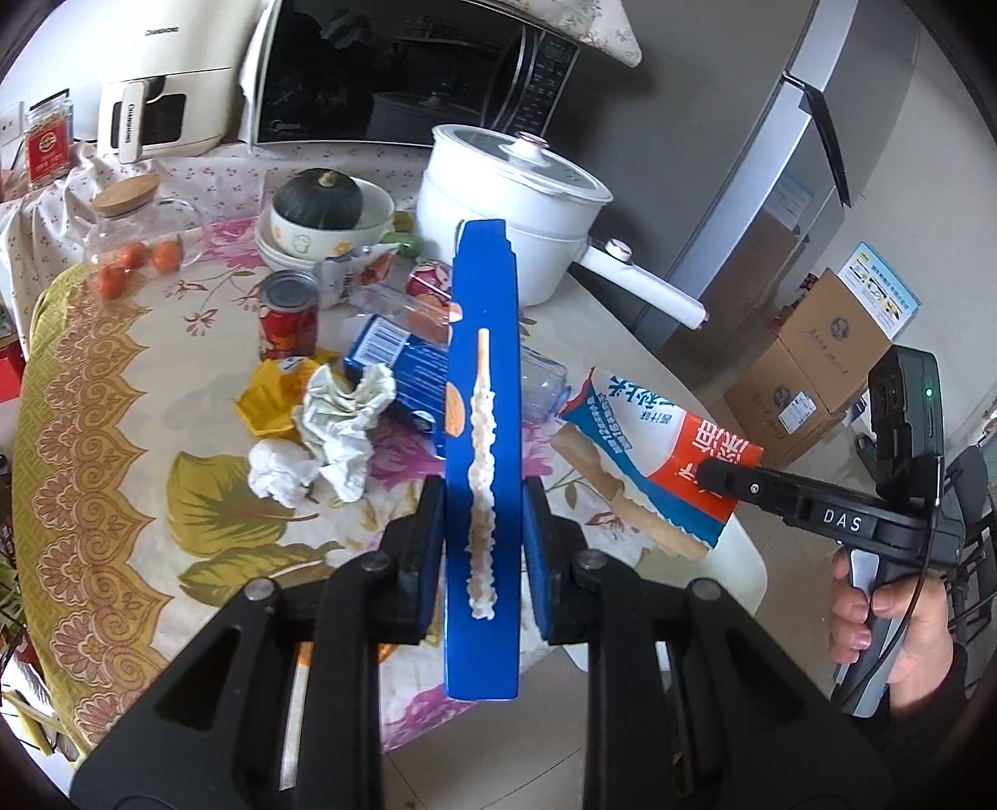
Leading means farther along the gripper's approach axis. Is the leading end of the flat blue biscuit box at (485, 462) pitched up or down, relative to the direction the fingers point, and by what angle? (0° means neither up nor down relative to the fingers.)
up by 57°
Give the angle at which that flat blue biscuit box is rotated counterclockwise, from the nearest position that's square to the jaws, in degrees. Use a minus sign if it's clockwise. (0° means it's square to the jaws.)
0
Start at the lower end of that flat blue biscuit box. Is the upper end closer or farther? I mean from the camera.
farther
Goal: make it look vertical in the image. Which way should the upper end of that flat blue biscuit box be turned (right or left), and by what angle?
0°
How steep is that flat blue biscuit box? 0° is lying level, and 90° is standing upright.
22°
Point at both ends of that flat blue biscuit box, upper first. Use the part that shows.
(486, 220) and (483, 700)
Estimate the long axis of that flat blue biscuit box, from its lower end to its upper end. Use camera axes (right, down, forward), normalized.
x=-0.01, y=-0.96, z=0.28
